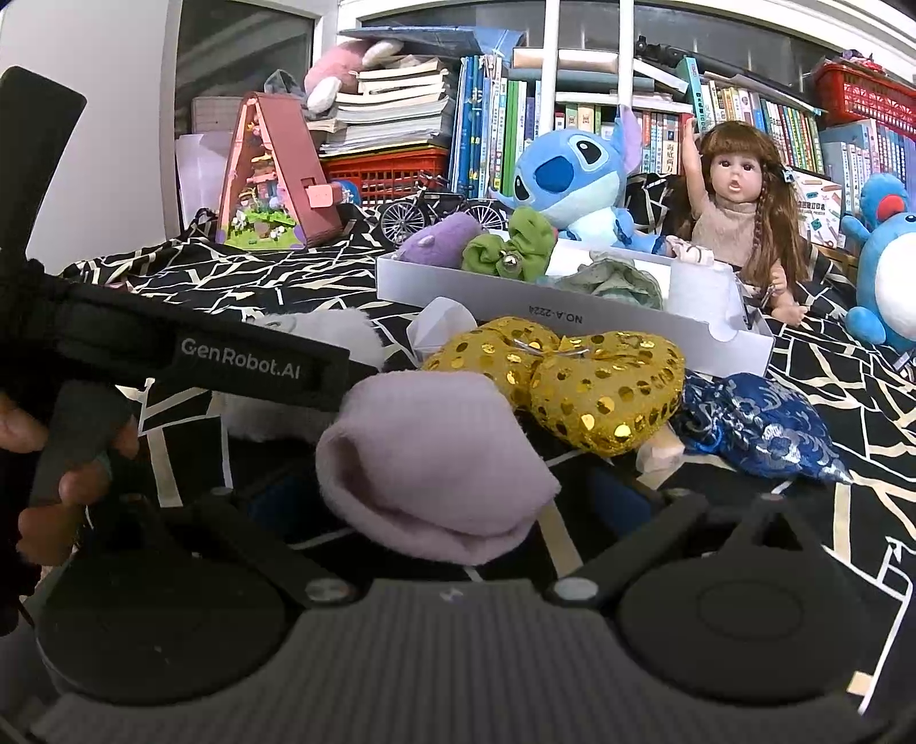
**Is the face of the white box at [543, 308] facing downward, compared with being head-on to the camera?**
yes

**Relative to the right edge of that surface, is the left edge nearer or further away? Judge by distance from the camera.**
further away

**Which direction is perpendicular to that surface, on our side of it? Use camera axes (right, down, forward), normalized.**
[-0.48, 0.41, -0.78]

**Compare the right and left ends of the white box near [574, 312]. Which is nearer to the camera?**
right

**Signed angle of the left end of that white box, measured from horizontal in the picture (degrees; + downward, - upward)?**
-12

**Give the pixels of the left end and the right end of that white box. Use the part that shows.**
[373, 274] and [769, 360]

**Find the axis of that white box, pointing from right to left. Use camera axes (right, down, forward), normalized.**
[-0.88, -0.24, 0.42]

